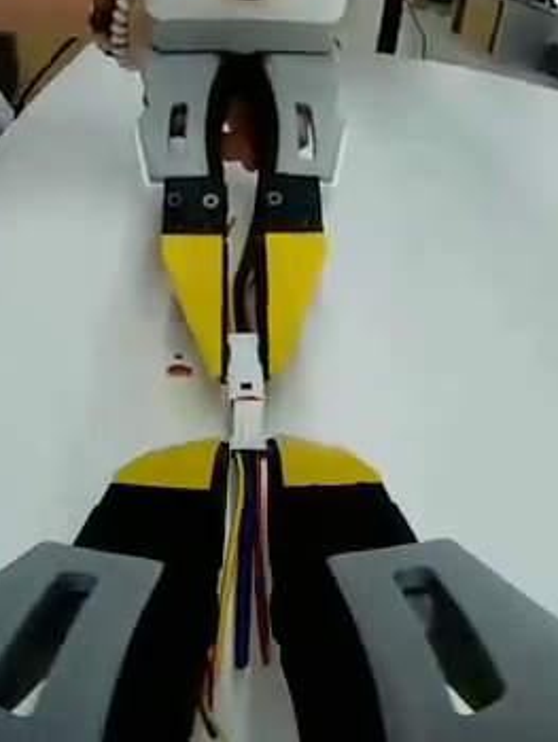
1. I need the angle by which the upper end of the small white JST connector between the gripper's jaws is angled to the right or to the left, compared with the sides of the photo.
3 deg left
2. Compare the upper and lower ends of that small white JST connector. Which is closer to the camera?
Lower
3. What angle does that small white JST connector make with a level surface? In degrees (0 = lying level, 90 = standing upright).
18 deg
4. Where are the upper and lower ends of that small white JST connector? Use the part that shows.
(x=243, y=333) and (x=249, y=449)
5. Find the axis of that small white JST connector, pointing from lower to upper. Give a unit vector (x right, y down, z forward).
[-0.08, -0.96, 0.25]
